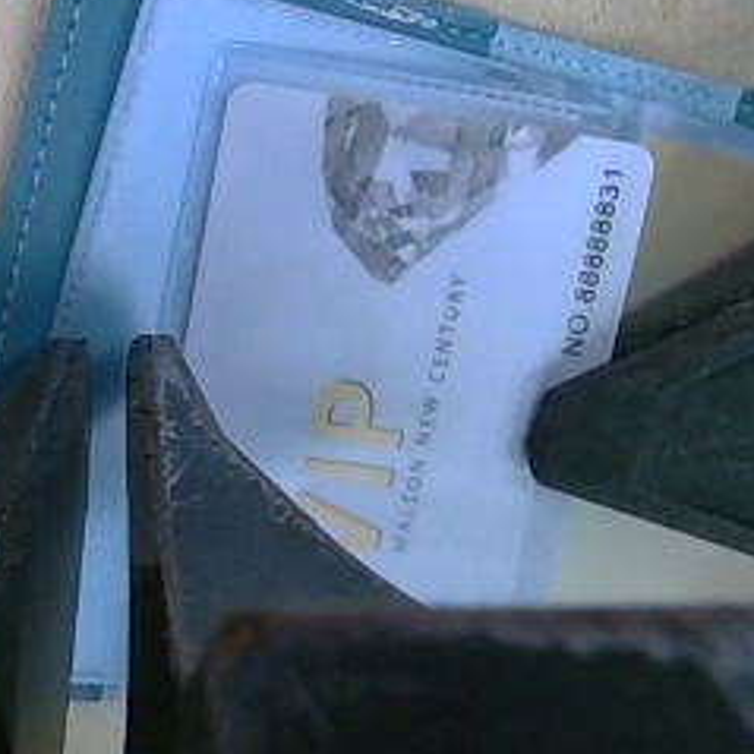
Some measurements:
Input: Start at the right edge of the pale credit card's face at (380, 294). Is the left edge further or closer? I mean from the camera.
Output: Closer
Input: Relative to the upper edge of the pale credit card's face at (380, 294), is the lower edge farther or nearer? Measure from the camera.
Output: Farther
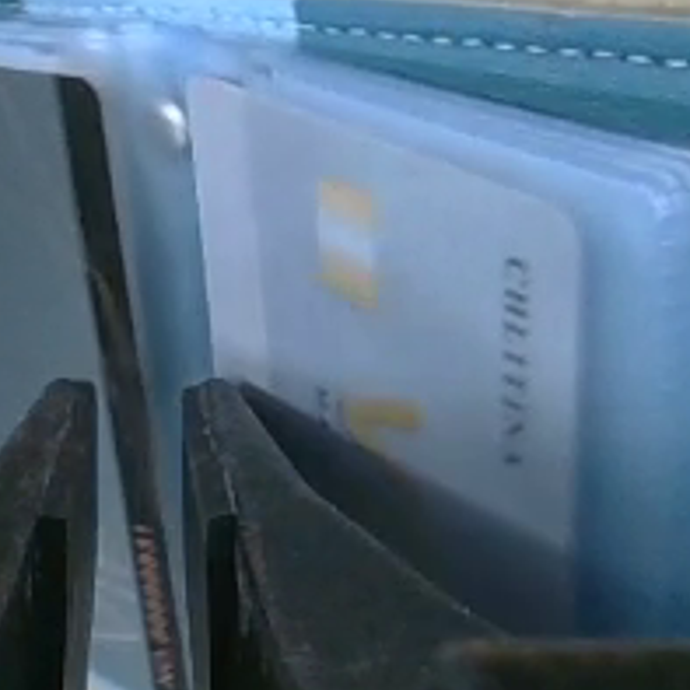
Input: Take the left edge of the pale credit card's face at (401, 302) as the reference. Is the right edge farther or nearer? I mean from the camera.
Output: Nearer
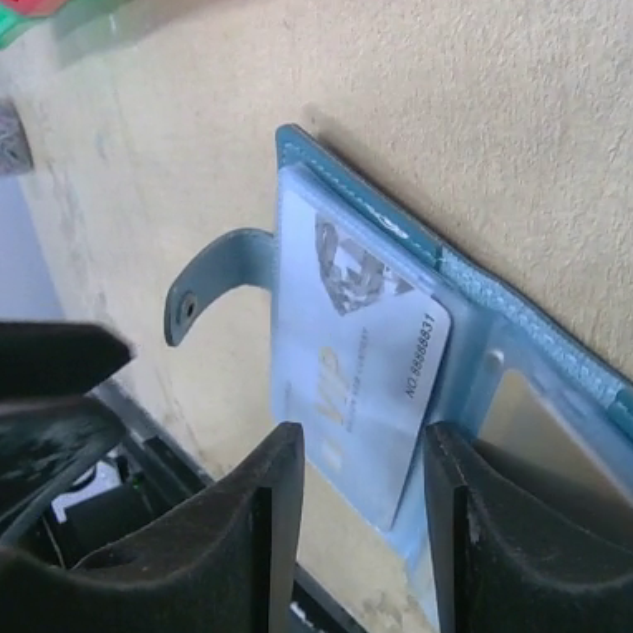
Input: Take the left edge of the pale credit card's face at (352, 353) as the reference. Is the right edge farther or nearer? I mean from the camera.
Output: Nearer
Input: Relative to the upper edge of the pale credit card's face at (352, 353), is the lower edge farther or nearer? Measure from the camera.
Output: Farther
